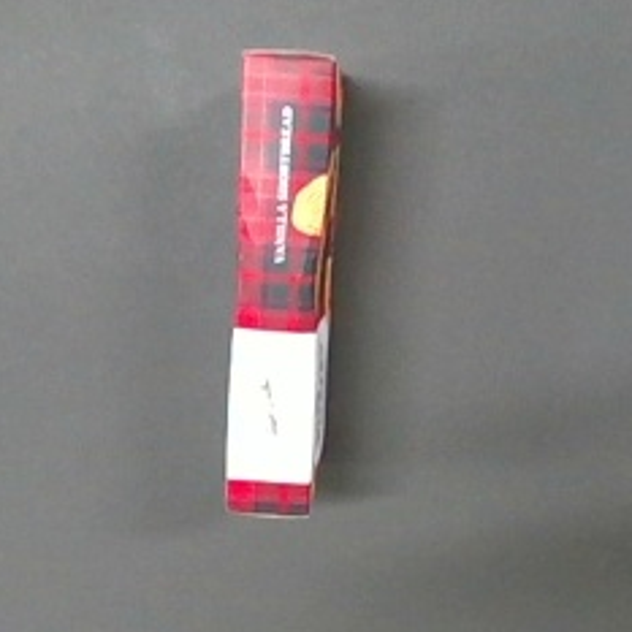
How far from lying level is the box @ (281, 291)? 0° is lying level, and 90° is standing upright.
1 deg
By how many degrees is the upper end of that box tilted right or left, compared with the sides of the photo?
Right by 2 deg
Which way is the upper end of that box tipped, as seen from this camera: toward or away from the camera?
Toward the camera
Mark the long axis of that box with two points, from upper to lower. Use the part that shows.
(288, 52) and (274, 515)
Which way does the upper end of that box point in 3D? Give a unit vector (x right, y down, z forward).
(0.04, -0.99, -0.16)
